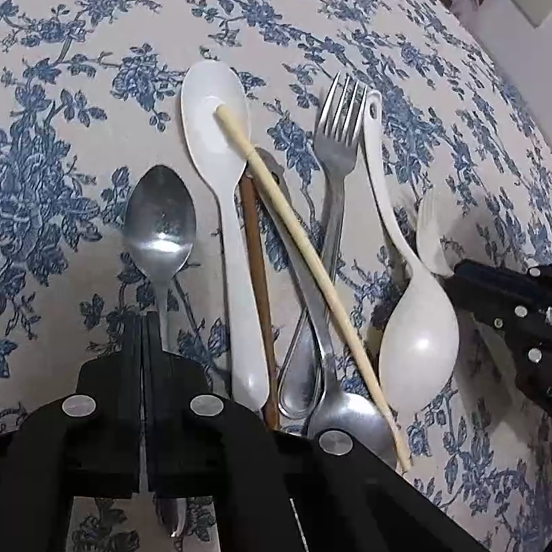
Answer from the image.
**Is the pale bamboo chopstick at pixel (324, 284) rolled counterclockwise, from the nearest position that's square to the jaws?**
yes

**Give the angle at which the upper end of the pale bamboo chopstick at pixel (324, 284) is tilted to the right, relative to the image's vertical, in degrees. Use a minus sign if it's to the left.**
-27

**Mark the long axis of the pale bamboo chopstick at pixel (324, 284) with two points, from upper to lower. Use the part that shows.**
(218, 106) and (407, 470)

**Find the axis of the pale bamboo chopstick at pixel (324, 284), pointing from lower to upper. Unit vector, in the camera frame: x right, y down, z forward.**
(-0.48, -0.88, -0.01)

